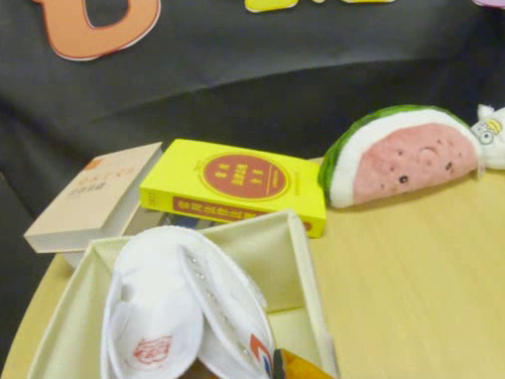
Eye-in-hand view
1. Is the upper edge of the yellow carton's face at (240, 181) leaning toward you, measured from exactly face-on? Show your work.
Normal (right, down, forward): x=0.13, y=-0.77, z=-0.62
Result: Nope
